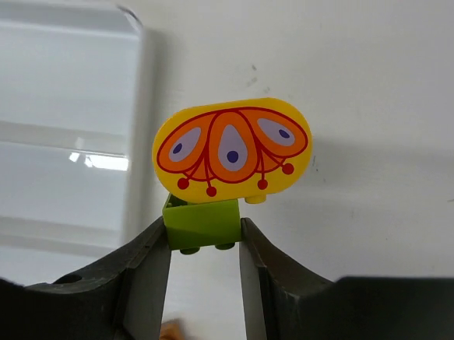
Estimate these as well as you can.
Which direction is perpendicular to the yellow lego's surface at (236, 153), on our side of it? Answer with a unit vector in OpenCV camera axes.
(0.05, 0.17, -0.98)
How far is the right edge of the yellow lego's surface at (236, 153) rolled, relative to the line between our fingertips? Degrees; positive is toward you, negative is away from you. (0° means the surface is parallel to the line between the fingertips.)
-1
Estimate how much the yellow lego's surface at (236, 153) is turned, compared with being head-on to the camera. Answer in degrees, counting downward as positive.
7
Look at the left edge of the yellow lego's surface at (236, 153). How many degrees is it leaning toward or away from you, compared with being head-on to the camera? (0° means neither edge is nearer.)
4 deg toward
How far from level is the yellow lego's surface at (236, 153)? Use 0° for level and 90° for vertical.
9 deg
